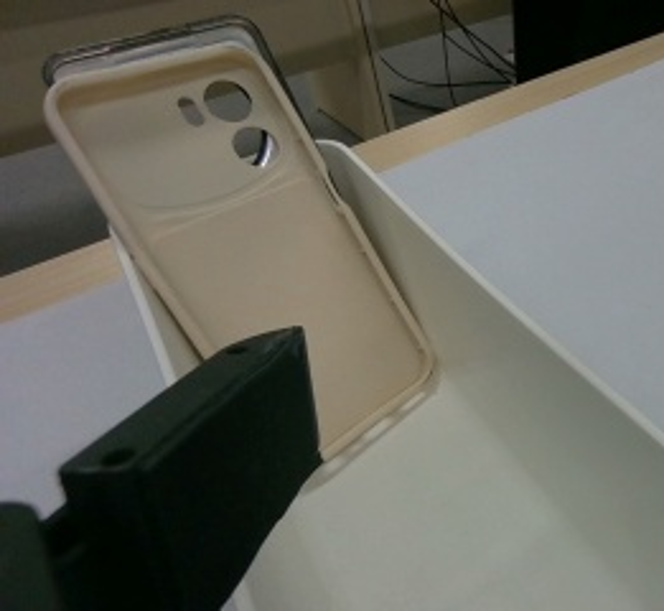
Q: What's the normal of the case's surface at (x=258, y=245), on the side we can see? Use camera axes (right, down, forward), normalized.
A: (0.23, -0.10, -0.97)
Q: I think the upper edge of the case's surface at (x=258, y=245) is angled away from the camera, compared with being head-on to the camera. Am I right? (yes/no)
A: yes
